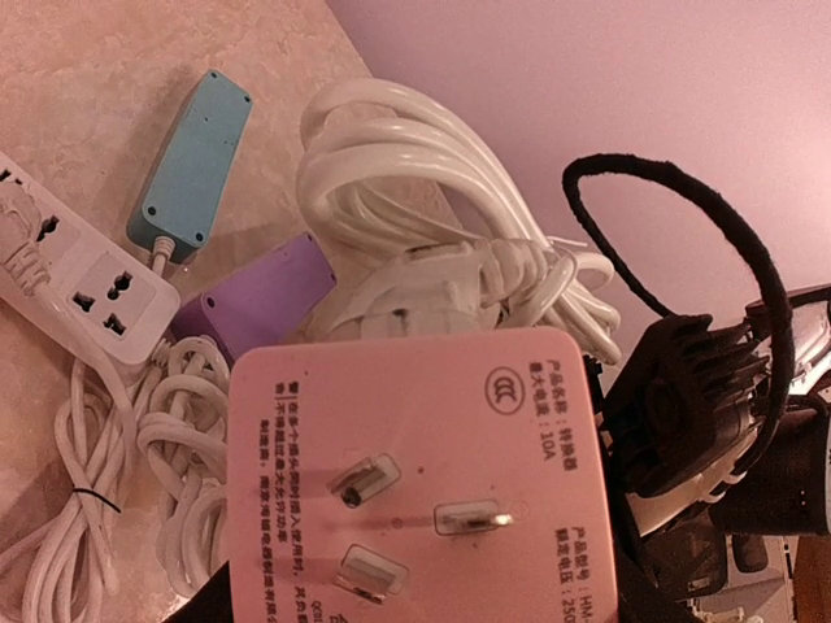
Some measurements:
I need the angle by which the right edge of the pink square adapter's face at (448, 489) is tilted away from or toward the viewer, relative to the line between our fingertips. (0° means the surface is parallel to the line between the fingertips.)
0°
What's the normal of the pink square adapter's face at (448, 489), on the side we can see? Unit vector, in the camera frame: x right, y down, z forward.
x=-0.01, y=-0.38, z=-0.92
